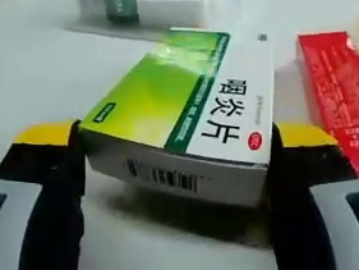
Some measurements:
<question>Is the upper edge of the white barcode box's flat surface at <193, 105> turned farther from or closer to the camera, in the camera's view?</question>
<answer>farther</answer>
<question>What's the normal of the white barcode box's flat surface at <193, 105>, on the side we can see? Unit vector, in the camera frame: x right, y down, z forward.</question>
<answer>x=-0.03, y=-0.66, z=-0.75</answer>
